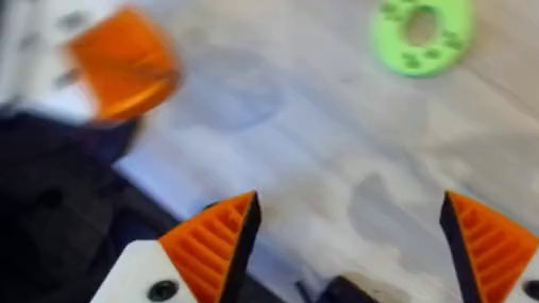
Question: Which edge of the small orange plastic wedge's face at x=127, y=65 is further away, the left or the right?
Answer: Left

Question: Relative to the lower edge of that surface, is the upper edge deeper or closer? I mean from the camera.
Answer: Deeper

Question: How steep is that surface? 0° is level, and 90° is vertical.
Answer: 18°

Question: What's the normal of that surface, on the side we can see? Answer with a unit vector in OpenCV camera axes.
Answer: [-0.14, -0.07, -0.99]

